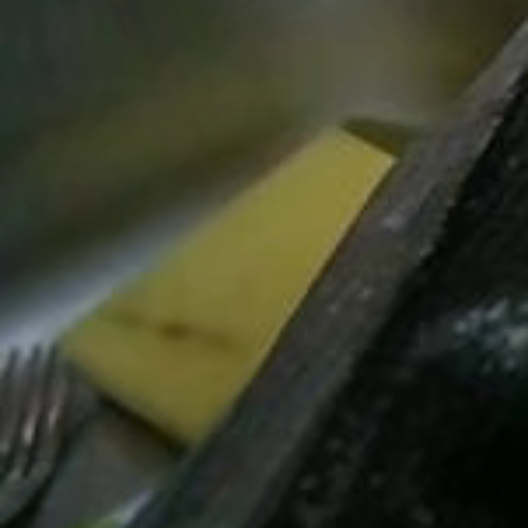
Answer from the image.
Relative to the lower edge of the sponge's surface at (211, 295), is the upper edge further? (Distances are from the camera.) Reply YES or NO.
YES

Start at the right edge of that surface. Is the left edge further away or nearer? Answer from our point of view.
Further away

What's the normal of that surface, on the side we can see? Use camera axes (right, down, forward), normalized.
x=-0.39, y=-0.66, z=-0.64

